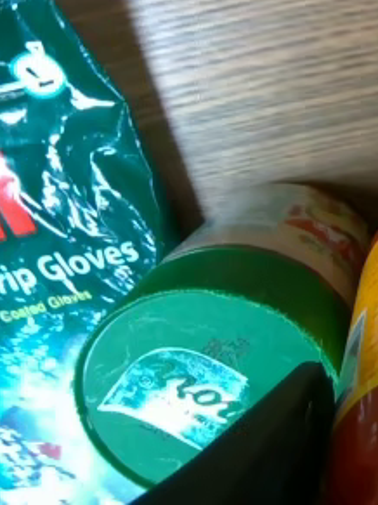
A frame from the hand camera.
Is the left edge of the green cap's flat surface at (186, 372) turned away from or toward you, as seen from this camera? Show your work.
Normal (right, down, forward): [-0.42, 0.38, -0.82]
Result: away from me
